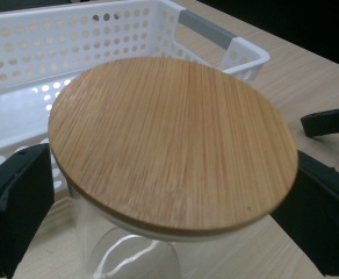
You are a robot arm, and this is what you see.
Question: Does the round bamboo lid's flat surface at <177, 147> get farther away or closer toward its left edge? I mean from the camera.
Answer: closer

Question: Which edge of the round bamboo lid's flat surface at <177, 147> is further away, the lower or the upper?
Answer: upper

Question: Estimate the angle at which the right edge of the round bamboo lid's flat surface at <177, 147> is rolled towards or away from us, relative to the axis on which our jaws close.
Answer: away by 4°

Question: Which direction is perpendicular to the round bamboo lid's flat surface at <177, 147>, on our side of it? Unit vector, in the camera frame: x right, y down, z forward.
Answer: (0.18, -0.70, -0.69)

